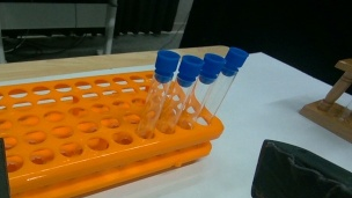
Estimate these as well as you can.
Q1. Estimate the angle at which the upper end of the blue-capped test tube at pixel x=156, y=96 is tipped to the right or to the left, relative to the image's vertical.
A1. 18 deg to the right

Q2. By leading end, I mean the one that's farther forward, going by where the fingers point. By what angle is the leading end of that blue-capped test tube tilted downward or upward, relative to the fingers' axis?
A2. 62 deg downward

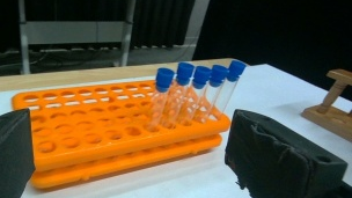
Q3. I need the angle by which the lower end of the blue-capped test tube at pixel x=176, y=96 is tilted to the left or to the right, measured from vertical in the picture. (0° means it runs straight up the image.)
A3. 18 deg to the left

